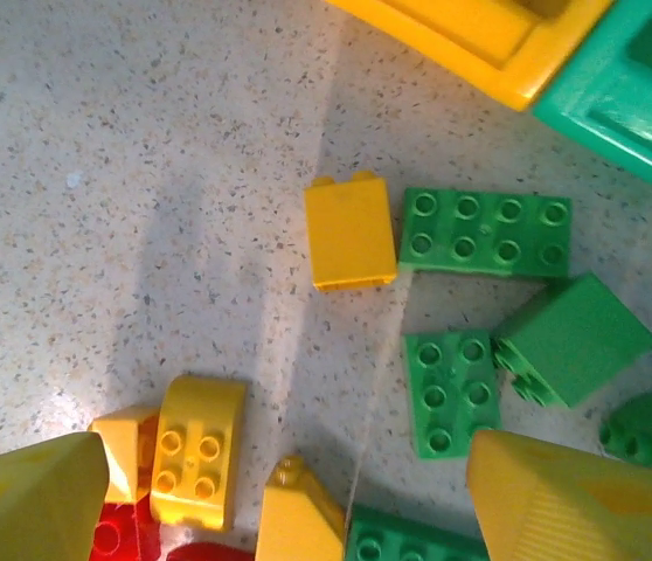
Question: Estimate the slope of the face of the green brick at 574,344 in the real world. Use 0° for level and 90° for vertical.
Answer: 1°

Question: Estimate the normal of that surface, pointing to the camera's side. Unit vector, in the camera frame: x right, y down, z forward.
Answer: (-0.04, -0.10, -0.99)

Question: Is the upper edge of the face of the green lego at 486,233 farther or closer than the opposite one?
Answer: farther

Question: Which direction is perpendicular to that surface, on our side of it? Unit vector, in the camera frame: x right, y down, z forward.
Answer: (-0.02, -0.11, -0.99)

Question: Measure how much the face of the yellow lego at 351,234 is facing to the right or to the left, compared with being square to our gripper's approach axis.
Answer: left by 9°

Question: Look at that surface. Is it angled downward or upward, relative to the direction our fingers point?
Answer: up

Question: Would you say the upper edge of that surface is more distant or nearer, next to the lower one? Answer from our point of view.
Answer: more distant

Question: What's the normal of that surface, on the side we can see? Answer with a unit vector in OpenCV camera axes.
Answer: (-0.05, -0.11, -0.99)

